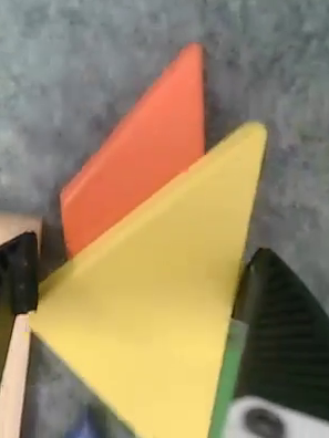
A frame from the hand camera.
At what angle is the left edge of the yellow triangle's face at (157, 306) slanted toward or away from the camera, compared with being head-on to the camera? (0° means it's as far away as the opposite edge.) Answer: 8° toward
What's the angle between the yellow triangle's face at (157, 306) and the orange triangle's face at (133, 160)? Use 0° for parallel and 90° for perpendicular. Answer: 6°
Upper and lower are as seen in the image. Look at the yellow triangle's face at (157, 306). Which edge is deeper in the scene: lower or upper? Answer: Lower
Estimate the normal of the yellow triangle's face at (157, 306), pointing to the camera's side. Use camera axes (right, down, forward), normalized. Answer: (0.14, 0.39, -0.91)
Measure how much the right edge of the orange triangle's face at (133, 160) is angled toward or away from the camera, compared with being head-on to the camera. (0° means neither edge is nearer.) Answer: 5° away
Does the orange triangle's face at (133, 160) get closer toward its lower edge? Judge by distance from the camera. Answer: No
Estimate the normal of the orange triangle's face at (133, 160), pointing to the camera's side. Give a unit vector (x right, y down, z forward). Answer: (0.13, 0.28, -0.95)
